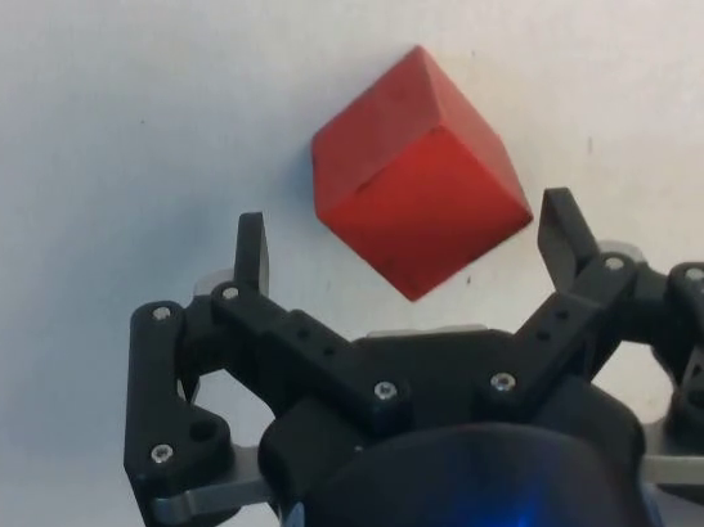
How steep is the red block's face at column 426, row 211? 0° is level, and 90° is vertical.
5 degrees
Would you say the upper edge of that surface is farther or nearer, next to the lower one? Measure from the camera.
nearer
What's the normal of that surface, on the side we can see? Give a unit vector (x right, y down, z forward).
(0.01, 0.66, -0.75)
